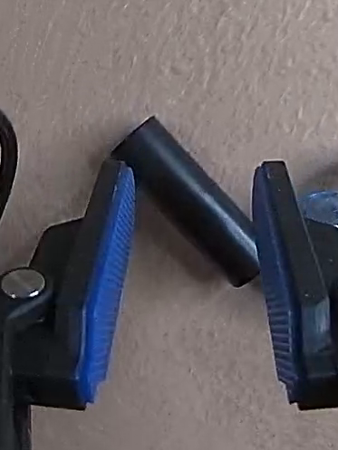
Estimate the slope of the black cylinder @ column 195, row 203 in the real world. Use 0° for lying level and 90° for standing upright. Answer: 1°
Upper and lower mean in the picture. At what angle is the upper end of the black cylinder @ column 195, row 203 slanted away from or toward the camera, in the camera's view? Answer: 6° toward
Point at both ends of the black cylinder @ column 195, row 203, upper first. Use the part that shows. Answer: column 133, row 130 and column 258, row 275
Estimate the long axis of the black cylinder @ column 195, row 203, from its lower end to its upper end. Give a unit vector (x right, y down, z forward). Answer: (-0.64, -0.76, -0.11)
